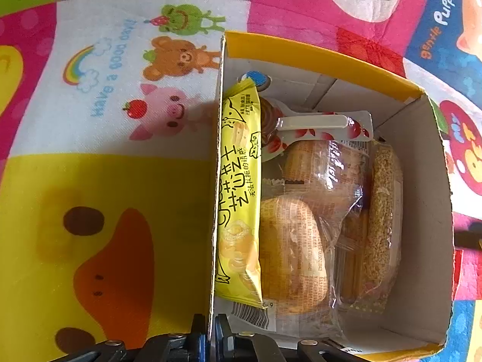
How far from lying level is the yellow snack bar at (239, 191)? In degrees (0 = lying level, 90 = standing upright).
3°
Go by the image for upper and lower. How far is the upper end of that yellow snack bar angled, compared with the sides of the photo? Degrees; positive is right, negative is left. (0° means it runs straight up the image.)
2
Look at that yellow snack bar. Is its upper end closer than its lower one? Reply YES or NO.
NO
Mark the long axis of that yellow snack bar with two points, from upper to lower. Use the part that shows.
(241, 78) and (234, 305)
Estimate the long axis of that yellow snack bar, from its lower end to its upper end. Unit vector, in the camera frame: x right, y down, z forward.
x=0.03, y=-0.93, z=0.38
